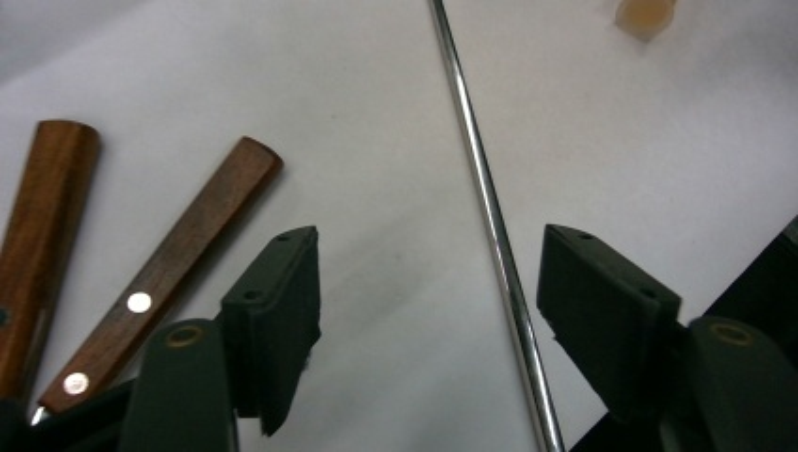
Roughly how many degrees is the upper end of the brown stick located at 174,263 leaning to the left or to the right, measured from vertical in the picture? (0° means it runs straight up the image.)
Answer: to the right by 38 degrees
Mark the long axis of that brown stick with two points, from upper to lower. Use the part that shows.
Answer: 265,145 and 56,414
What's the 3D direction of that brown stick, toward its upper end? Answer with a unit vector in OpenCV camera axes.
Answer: (0.53, -0.82, 0.22)
